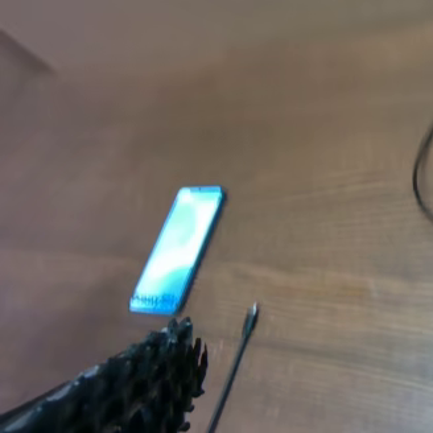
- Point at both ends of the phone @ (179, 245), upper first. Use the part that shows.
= (207, 182) and (147, 315)
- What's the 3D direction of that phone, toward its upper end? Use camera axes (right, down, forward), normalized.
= x=0.34, y=-0.89, z=0.30
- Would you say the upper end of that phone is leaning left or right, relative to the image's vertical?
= right
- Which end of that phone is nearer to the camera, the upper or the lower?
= the lower end
